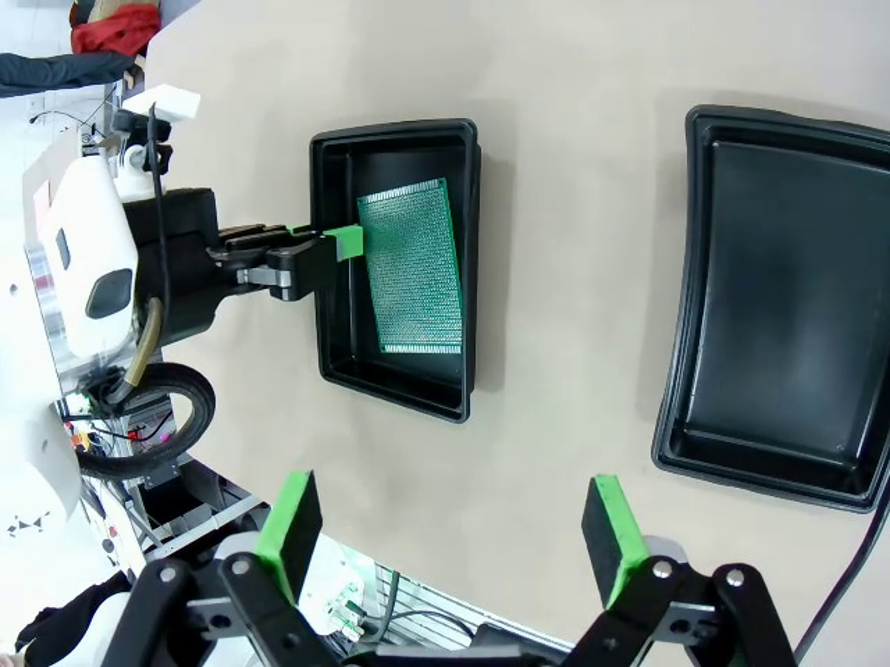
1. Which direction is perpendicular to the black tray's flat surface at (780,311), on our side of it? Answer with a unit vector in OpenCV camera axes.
(-0.54, 0.23, -0.81)
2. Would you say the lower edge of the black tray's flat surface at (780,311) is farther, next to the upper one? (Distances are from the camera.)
yes
